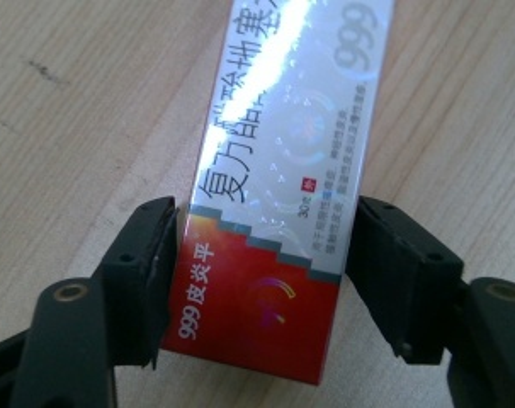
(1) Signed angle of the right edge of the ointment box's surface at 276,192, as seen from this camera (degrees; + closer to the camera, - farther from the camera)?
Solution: -4
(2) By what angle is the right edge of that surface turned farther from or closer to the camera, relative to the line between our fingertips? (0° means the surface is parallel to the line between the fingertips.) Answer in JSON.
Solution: {"direction": "closer", "degrees": 4}
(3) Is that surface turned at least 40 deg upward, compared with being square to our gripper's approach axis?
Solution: no
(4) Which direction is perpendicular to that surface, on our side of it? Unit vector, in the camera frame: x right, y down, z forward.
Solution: [0.02, -0.06, -1.00]
